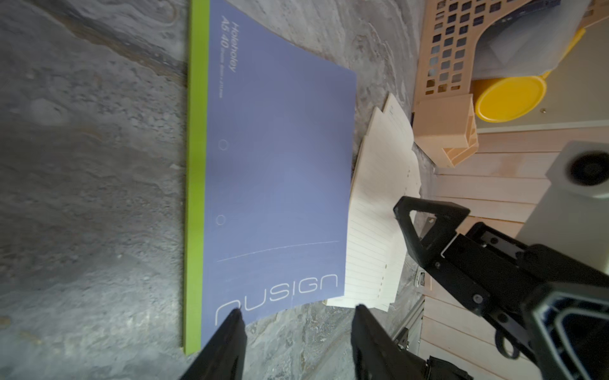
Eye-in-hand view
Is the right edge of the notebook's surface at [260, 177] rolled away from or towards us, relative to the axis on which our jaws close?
Away

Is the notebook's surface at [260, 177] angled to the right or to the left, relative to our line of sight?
Right

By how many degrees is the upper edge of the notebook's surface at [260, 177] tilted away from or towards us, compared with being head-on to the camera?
Towards by 3°

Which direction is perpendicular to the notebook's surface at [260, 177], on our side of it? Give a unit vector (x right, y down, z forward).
[0.73, 0.09, -0.68]

